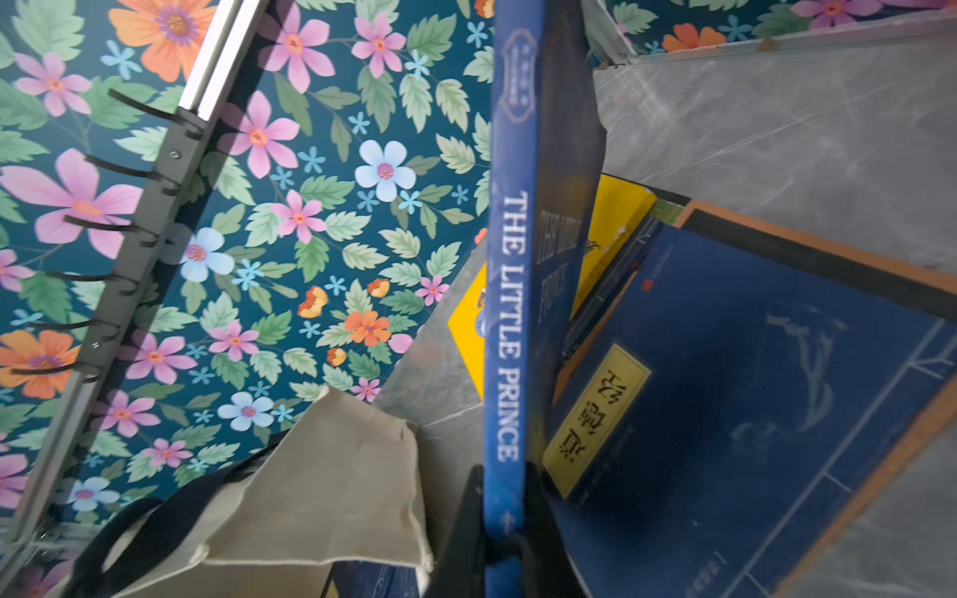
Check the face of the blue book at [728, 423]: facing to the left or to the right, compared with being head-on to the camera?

Left.

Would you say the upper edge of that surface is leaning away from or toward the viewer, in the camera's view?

Away.

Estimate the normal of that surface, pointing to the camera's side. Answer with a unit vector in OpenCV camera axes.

x=-0.77, y=-0.39, z=-0.51

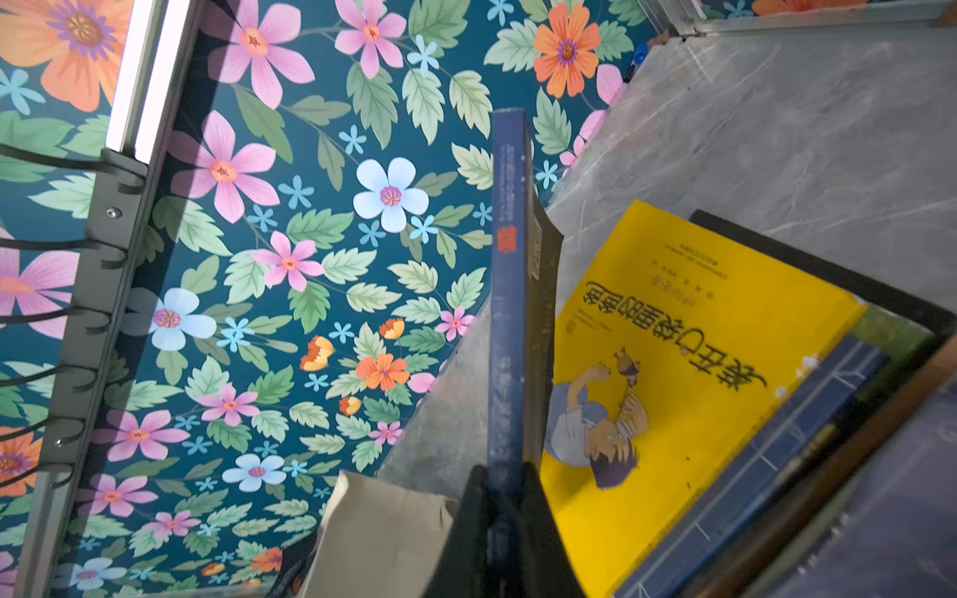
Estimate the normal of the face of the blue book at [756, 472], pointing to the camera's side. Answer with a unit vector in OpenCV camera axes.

x=-0.73, y=-0.22, z=-0.64

